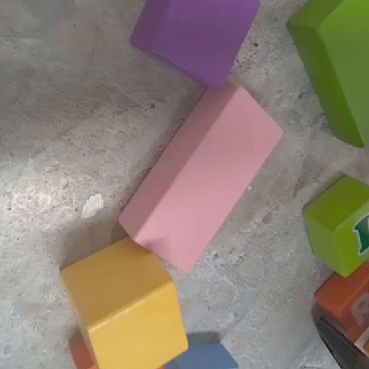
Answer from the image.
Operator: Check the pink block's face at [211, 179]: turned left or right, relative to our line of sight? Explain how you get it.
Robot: Normal (right, down, forward): x=0.48, y=0.39, z=-0.79
Result: Right.
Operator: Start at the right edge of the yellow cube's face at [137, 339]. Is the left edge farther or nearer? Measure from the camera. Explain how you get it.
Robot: Normal (right, down, forward): x=0.47, y=0.38, z=-0.80
Result: Nearer.
